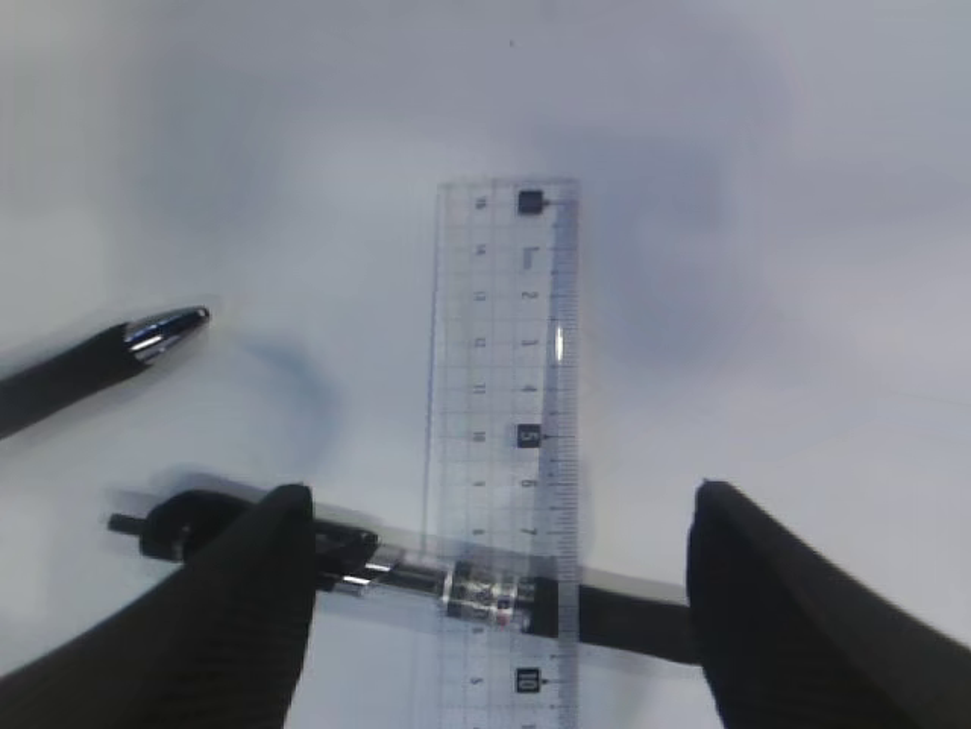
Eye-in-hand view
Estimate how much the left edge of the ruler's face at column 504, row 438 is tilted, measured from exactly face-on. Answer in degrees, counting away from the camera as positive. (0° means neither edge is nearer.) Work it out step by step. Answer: Normal (right, down, forward): (-0.05, 0.11, -0.99)
Result: 2
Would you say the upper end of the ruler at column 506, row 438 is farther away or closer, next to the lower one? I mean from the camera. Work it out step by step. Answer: Ends: upper column 495, row 179; lower column 518, row 728
Axis, lower to upper (right, down, forward): (-0.04, -0.99, -0.10)
Result: Closer.
